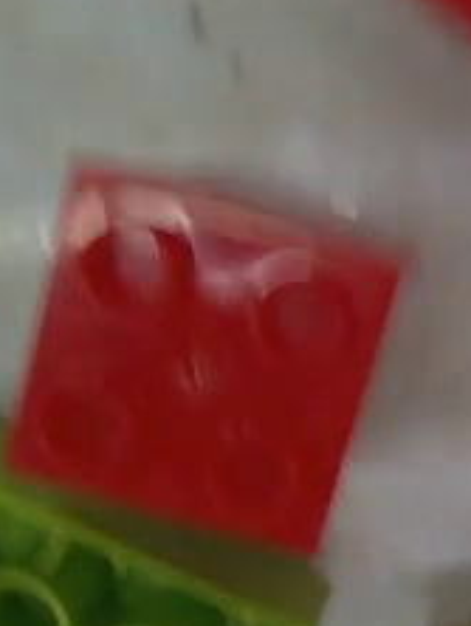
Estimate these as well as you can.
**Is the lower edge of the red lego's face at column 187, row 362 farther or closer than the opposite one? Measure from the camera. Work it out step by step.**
Normal (right, down, forward): [-0.15, 0.15, -0.98]
Result: Farther

